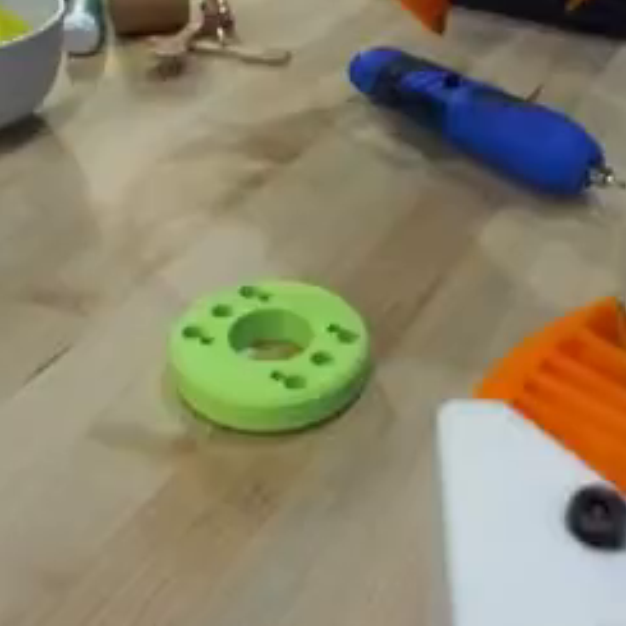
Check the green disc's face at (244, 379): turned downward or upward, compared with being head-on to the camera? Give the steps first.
Normal (right, down, forward): (-0.01, -0.79, -0.61)
Result: Up
